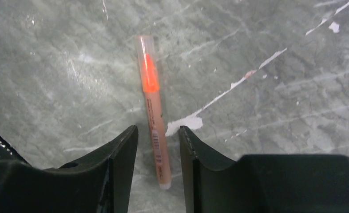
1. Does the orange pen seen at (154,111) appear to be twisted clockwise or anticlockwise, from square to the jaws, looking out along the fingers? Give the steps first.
Ends: upper (143,35); lower (166,189)
Axis, lower to upper (right, down, forward): x=-0.12, y=-0.96, z=-0.23
Fingers: x=-0.02, y=-0.77, z=0.64
Result: anticlockwise
